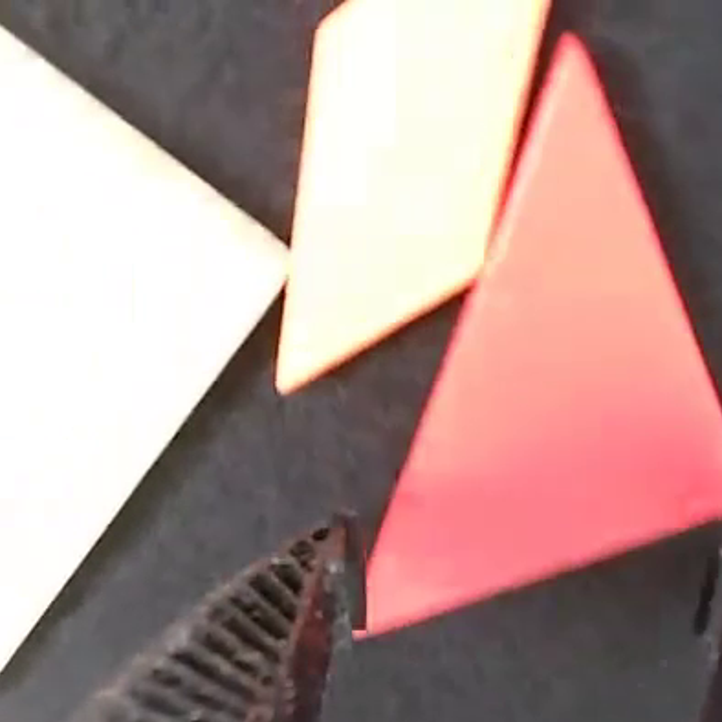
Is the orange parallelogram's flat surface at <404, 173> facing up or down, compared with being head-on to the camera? down
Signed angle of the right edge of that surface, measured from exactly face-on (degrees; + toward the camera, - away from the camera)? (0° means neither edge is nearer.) 4
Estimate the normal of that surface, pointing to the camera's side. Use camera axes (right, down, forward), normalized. x=-0.12, y=0.40, z=-0.91
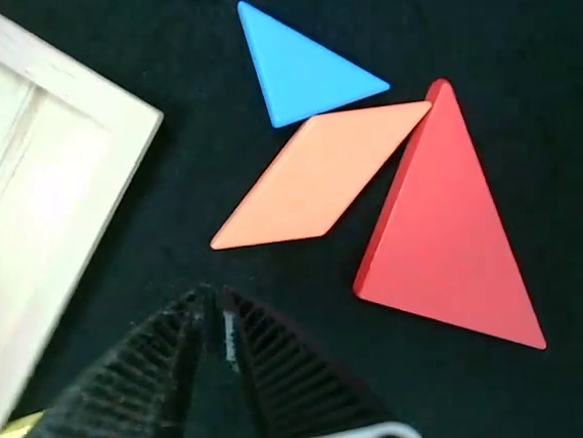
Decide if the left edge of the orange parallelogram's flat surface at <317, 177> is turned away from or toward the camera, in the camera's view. toward the camera
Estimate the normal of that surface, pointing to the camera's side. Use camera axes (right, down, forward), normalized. x=0.13, y=0.20, z=-0.97
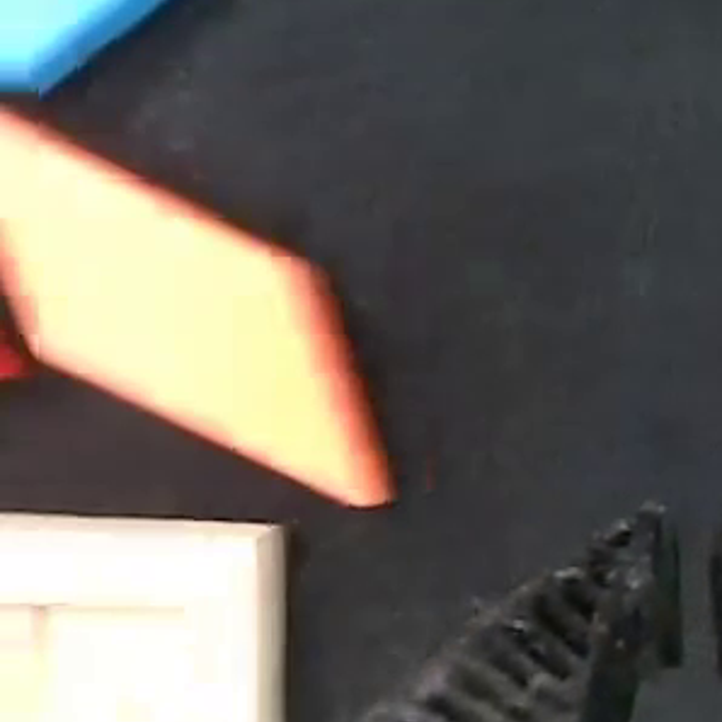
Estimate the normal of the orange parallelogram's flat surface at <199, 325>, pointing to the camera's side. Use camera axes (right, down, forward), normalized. x=-0.33, y=0.08, z=-0.94
